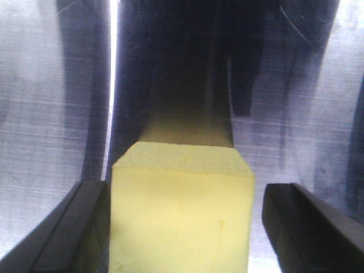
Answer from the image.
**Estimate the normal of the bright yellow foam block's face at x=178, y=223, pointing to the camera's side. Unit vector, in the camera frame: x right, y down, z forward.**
x=-0.01, y=0.15, z=-0.99

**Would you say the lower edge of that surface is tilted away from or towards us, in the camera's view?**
away from us

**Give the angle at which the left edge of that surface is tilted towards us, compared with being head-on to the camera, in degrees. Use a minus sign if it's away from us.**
-2

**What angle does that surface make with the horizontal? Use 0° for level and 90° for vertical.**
1 deg

